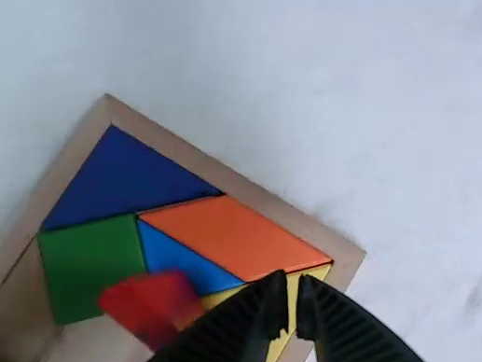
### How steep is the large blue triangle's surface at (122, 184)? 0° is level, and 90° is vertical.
0°

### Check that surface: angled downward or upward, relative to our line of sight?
Up

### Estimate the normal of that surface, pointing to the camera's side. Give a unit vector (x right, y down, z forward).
(-0.01, -0.19, -0.98)

